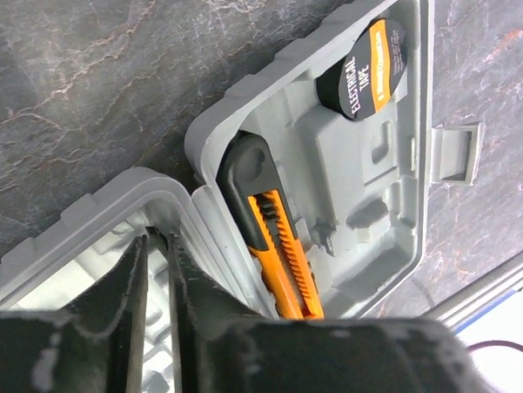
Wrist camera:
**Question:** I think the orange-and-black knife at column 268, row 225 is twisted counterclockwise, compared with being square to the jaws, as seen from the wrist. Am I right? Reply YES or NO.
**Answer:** YES

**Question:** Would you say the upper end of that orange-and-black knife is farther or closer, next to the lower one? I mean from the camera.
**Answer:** closer

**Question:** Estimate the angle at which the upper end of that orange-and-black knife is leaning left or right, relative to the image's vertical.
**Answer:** left by 22 degrees

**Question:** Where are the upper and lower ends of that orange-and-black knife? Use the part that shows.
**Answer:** column 231, row 135 and column 307, row 322

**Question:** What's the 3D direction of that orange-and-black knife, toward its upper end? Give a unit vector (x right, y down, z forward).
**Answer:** x=-0.26, y=-0.67, z=-0.70

